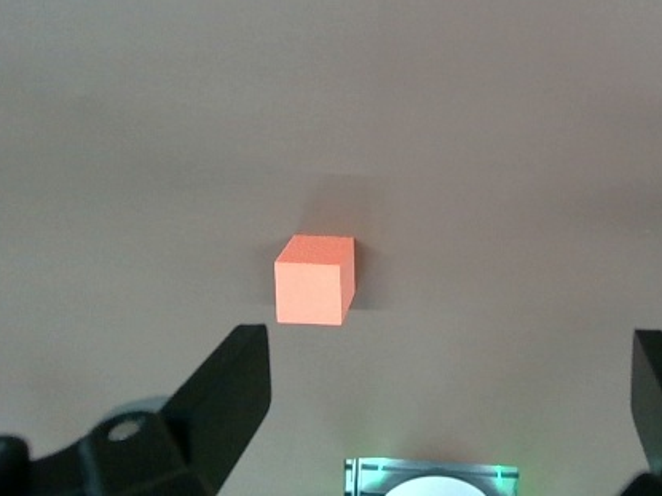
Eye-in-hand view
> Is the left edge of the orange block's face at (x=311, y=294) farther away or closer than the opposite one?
Farther away.
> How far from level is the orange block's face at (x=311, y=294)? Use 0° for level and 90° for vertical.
2°.
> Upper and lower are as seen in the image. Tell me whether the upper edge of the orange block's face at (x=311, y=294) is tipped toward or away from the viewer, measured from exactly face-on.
Toward the viewer.
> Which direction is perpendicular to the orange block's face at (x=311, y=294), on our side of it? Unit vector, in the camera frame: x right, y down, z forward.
[-0.22, 0.41, -0.88]
